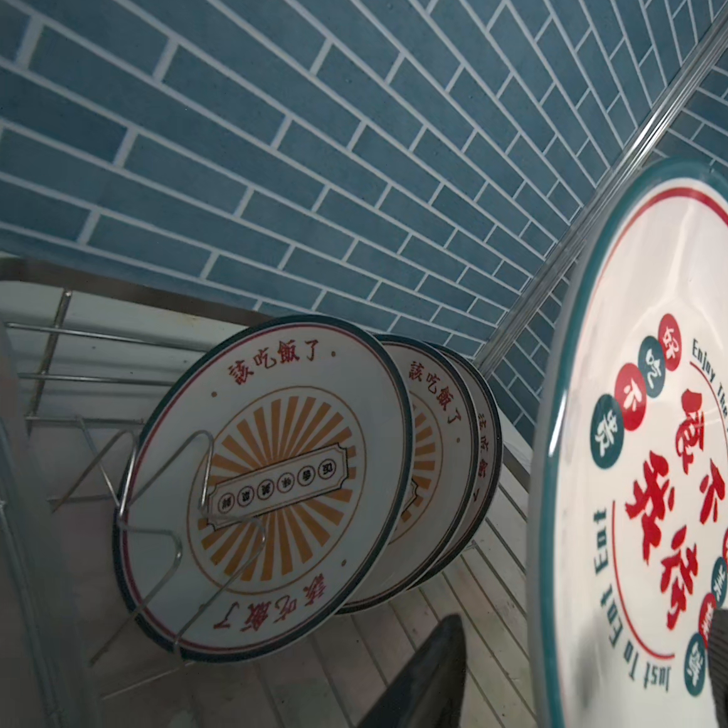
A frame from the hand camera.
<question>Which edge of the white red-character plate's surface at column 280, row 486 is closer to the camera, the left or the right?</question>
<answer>The right edge</answer>
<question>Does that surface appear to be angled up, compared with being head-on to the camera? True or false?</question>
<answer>True</answer>
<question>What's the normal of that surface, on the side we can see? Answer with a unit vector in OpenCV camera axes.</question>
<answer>x=-0.55, y=-0.37, z=-0.75</answer>
